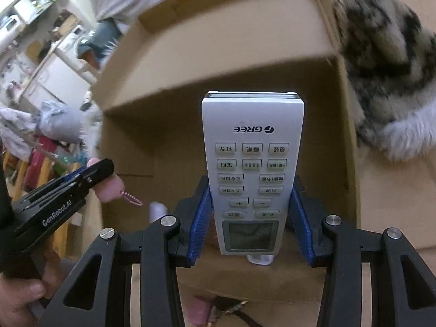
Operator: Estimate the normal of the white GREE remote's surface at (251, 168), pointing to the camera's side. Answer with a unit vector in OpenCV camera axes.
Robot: (-0.14, 0.55, -0.82)
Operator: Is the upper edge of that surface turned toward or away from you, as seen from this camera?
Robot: toward
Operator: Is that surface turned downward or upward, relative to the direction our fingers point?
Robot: down
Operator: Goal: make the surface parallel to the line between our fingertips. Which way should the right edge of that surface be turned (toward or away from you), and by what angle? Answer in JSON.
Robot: {"turn": "none", "degrees": 0}
